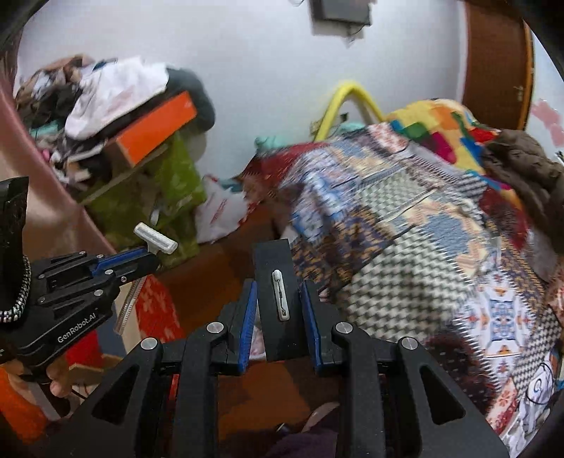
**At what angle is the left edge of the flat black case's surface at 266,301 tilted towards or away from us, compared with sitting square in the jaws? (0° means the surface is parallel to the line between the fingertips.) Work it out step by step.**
Normal (right, down, forward): x=0.01, y=-0.55, z=-0.83
Line between the fingertips: x=1.00, y=0.00, z=0.03
Result: away by 1 degree

